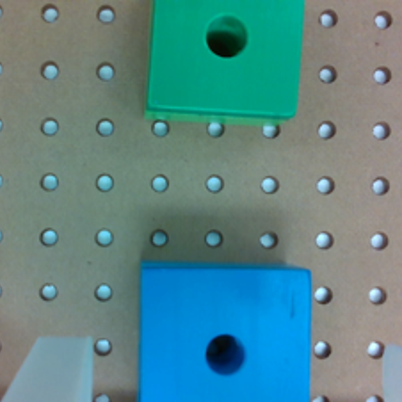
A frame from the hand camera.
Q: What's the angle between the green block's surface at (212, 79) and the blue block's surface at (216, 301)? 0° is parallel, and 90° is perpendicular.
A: 1 degree.
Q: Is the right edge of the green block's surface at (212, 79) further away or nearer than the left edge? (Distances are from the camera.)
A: Further away.
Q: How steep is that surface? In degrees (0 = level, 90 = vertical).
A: 0 degrees.
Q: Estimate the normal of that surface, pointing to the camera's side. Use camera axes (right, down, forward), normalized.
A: x=0.18, y=0.00, z=-0.98
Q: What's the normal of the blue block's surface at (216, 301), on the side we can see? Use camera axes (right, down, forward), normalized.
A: x=0.19, y=0.03, z=-0.98
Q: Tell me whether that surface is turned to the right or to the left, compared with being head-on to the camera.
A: Right.
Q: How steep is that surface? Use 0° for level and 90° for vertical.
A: 2 degrees.
